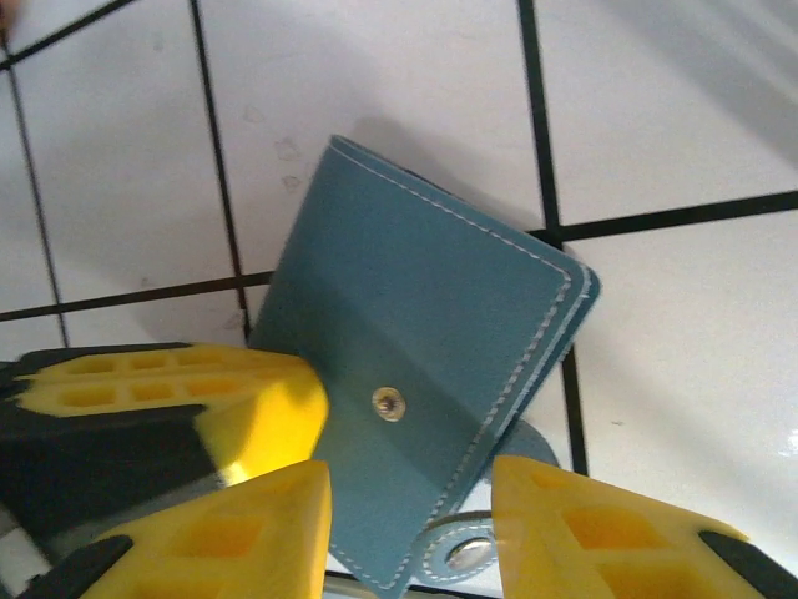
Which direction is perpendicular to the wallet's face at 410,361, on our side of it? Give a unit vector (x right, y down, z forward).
(-0.46, 0.15, -0.87)
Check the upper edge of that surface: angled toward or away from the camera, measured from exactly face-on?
toward the camera
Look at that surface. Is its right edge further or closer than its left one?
closer
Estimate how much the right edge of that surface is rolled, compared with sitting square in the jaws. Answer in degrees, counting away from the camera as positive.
-27
